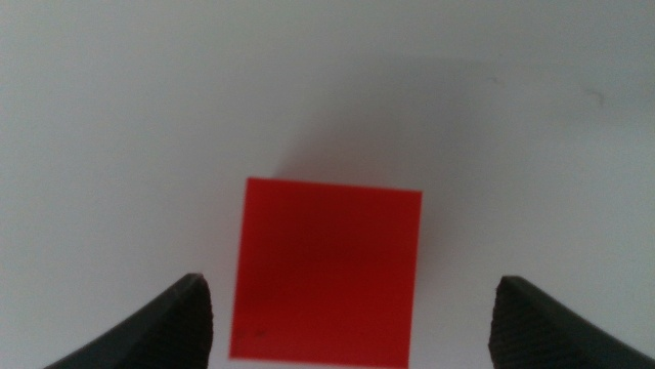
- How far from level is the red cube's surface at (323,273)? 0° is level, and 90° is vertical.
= 3 degrees
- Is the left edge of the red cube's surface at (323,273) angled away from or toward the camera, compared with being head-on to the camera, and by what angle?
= 2 degrees toward the camera
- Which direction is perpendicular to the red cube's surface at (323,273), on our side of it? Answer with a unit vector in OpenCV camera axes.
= [0.04, -0.08, -1.00]
